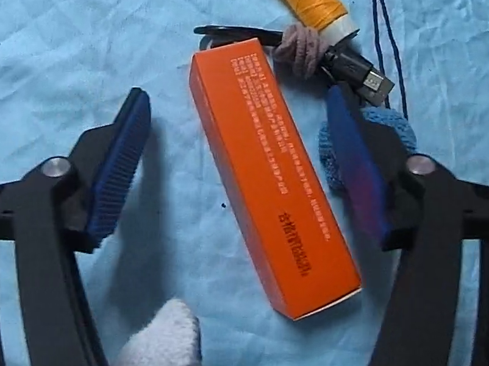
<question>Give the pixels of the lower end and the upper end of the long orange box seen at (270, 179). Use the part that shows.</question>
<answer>(324, 309) and (218, 45)</answer>
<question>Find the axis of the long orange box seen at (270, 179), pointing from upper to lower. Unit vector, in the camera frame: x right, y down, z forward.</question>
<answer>(0.35, 0.94, -0.05)</answer>
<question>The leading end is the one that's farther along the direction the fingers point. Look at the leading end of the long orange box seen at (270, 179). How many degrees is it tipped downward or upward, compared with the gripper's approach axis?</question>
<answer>43 degrees up.</answer>
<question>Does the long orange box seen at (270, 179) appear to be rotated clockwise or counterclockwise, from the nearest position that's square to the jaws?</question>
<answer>CCW.</answer>
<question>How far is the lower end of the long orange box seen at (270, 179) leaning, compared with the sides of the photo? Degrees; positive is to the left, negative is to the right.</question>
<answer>-22</answer>
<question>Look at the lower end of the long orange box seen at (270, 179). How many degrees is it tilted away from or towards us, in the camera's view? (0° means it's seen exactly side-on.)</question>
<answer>2 degrees towards.</answer>
